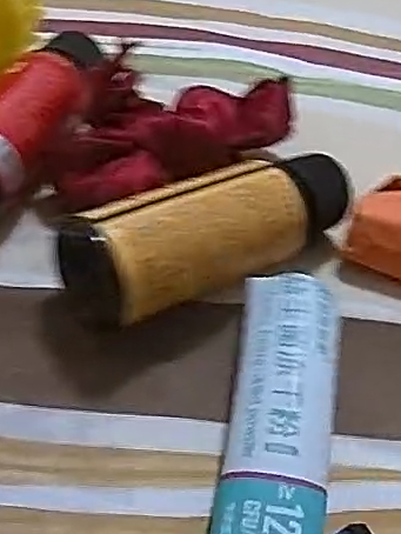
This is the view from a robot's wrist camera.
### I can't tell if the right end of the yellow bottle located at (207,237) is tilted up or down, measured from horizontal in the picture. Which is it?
up

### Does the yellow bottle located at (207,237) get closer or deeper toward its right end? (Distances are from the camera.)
deeper

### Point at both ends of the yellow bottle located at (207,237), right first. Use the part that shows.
(350,182) and (64,294)

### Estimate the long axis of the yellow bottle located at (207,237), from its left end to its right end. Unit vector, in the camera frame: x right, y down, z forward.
[0.76, -0.32, 0.56]

